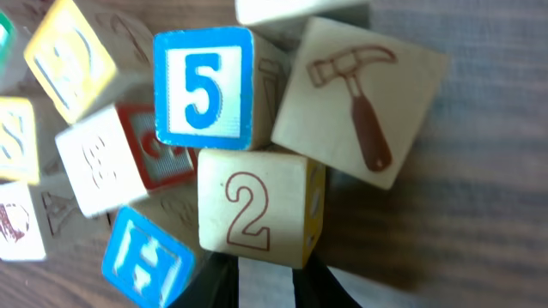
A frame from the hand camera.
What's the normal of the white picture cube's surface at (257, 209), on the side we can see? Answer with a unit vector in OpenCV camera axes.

x=-0.26, y=0.13, z=-0.96

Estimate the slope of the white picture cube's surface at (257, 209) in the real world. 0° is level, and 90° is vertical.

4°

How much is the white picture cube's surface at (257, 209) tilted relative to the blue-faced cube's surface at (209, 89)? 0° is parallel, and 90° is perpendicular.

3°

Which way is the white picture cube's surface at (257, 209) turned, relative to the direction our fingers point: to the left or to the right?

to the left

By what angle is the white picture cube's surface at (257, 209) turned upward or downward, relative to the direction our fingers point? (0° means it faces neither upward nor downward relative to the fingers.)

upward by 17°

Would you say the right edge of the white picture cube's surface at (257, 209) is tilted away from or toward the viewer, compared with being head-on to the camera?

toward the viewer

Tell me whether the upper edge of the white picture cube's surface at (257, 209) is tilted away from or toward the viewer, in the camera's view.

toward the viewer

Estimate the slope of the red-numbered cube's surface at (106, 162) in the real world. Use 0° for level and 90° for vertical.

1°

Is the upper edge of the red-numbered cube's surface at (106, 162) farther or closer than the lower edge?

closer

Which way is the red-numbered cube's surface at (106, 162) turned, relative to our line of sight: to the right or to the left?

to the left

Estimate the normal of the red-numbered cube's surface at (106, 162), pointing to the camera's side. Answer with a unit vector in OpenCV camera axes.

x=-0.32, y=0.12, z=-0.94

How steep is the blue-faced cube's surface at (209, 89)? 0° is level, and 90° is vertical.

1°

